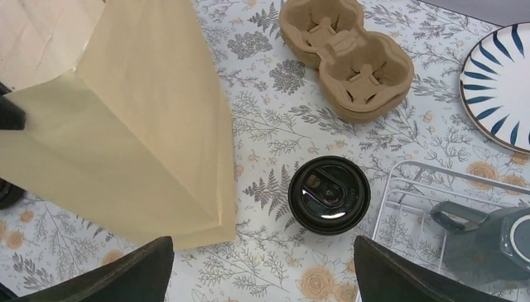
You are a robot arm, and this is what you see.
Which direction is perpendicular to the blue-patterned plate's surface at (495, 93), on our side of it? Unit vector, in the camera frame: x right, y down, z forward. (-0.11, -0.37, -0.92)
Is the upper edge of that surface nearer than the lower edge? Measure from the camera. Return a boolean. false
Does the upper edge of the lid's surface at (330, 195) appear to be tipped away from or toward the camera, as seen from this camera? away
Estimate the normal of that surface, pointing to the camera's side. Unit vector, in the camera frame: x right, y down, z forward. (-0.15, -0.38, -0.91)
